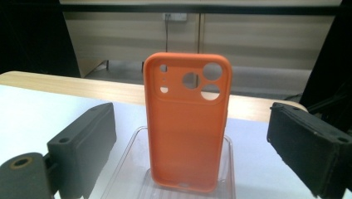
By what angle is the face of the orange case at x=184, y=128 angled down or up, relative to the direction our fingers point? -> 5 deg down
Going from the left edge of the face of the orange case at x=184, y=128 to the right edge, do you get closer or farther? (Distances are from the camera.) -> closer
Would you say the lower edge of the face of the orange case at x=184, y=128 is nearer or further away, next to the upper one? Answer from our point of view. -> further away
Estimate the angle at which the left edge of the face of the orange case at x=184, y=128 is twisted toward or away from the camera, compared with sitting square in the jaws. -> 10 deg away
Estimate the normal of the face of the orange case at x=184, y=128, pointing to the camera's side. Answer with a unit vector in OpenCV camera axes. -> x=-0.17, y=0.38, z=-0.91
